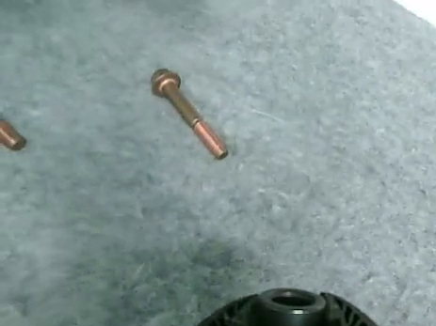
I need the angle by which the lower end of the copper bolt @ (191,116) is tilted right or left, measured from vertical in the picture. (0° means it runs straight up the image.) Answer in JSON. {"direction": "right", "degrees": 38}
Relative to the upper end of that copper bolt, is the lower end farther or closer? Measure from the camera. closer
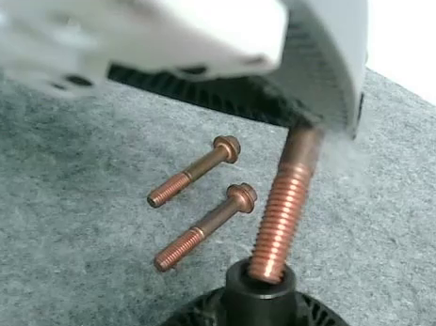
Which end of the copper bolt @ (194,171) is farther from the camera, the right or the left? the right end
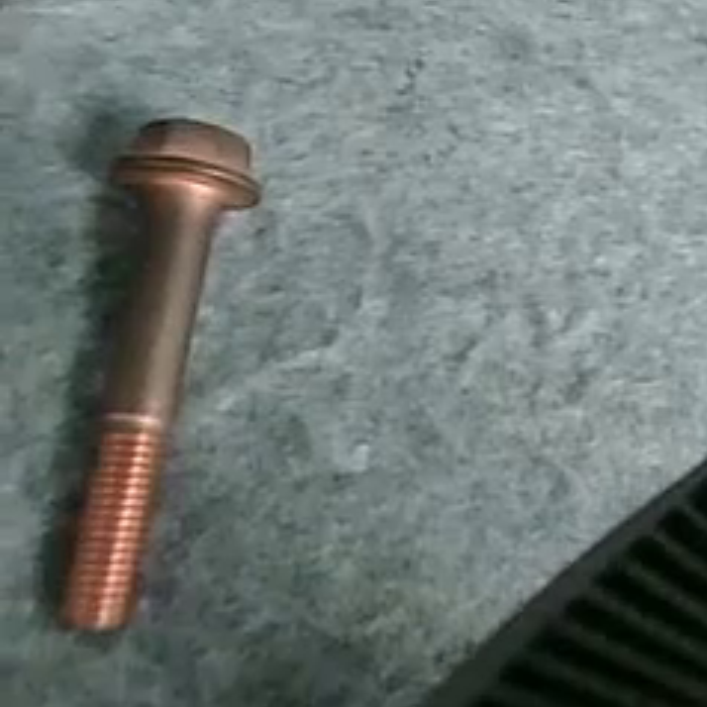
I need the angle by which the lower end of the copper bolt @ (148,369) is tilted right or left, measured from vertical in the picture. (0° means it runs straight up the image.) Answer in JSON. {"direction": "left", "degrees": 13}
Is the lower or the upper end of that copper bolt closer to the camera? the lower end
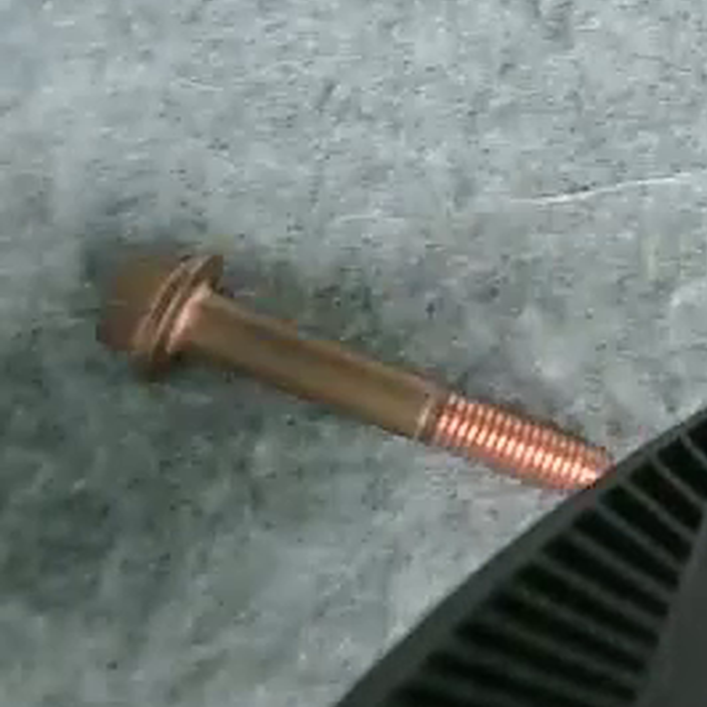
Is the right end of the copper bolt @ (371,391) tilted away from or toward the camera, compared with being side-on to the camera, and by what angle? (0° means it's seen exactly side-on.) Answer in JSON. {"direction": "toward", "degrees": 5}
